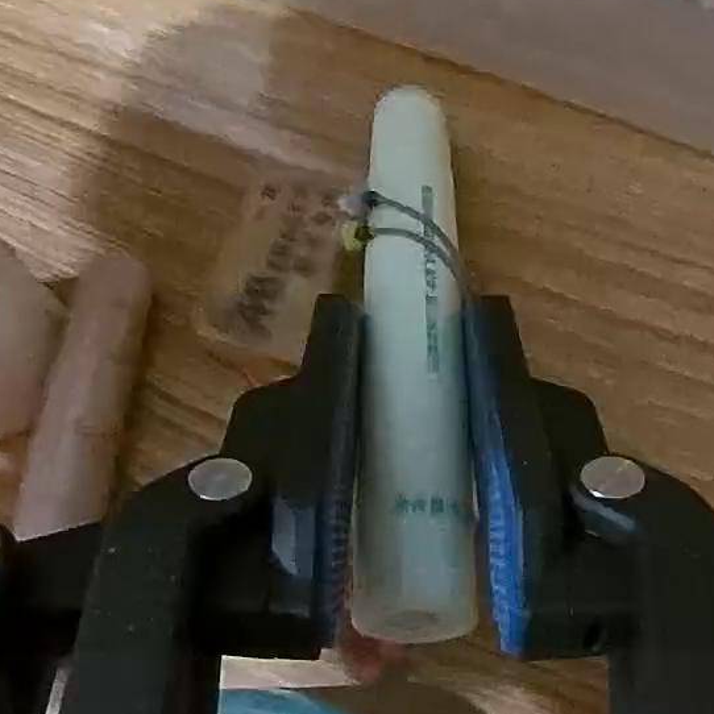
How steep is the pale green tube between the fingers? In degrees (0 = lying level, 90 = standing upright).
14°
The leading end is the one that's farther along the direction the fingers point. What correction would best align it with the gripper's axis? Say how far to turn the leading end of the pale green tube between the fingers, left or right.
0°
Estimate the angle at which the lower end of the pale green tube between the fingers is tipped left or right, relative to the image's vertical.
1° right
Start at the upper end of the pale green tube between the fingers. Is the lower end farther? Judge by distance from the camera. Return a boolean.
false
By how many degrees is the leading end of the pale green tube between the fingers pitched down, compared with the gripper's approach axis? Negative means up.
-22
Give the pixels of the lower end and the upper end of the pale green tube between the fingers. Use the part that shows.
416,643 and 410,88
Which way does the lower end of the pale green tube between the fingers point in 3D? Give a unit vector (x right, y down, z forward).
x=-0.04, y=0.80, z=-0.60
